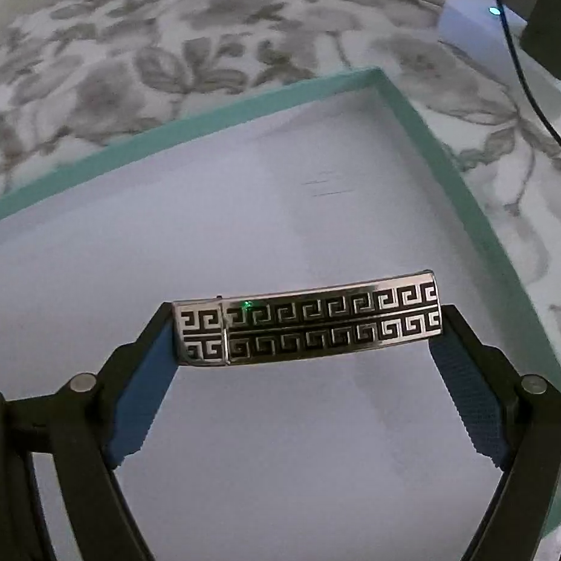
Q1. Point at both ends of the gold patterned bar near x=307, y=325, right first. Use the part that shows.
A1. x=439, y=302 and x=174, y=337

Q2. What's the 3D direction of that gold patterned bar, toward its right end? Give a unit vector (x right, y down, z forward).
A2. (0.99, -0.13, -0.06)

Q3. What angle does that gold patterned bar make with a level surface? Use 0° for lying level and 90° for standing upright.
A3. 2 deg

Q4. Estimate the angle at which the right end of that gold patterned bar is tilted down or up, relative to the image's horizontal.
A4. up by 8 deg

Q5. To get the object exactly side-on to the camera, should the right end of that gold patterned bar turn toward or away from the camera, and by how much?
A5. 0 deg

